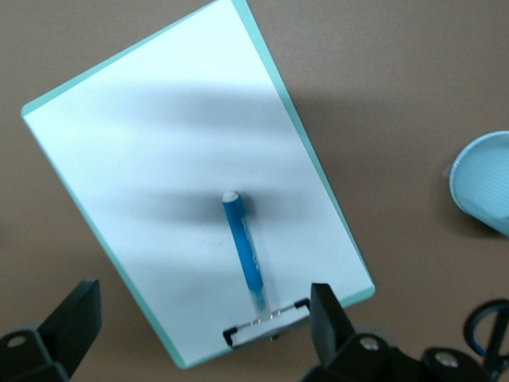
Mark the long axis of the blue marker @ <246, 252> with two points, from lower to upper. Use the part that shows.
<264, 318> and <229, 191>
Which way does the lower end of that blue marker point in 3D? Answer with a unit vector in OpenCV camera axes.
x=0.23, y=0.91, z=0.35
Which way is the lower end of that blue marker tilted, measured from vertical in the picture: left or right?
right
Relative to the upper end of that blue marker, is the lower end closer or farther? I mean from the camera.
farther
